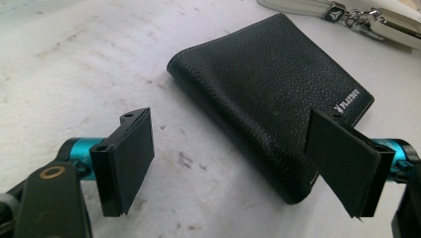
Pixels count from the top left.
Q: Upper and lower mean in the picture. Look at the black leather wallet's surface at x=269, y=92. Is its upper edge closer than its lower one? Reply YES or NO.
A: NO
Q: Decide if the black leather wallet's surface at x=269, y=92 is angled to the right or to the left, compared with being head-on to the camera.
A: Right
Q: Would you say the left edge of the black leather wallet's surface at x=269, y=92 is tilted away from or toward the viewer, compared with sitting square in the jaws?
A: Toward
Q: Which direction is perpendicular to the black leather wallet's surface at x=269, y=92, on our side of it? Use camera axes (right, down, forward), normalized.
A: (0.26, -0.48, -0.84)
